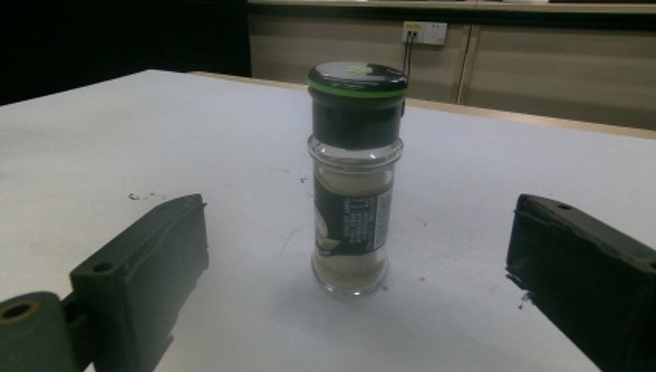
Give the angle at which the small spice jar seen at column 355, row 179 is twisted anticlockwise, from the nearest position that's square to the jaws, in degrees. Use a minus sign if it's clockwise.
0
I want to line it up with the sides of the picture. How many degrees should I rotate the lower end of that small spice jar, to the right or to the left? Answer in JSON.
{"turn": "right", "degrees": 3}
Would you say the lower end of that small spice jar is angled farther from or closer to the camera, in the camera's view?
Farther.
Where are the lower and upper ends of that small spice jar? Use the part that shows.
column 350, row 294 and column 360, row 62
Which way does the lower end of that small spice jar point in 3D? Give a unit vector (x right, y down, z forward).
(0.00, 0.88, 0.48)
